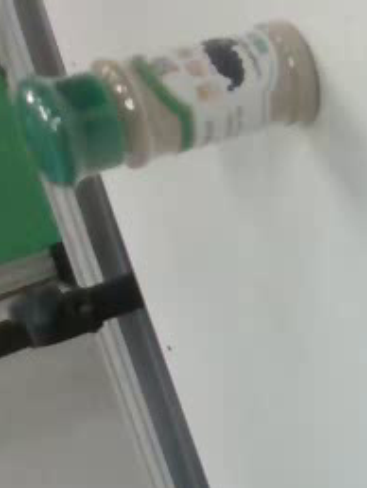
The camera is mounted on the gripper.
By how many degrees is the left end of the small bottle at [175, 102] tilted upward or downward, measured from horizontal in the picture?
downward by 15°
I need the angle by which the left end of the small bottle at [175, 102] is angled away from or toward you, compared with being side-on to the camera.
toward me by 24°
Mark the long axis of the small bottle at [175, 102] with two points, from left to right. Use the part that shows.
[27, 142] and [315, 64]
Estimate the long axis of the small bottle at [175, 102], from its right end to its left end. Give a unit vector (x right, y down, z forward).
x=-0.87, y=0.34, z=-0.36
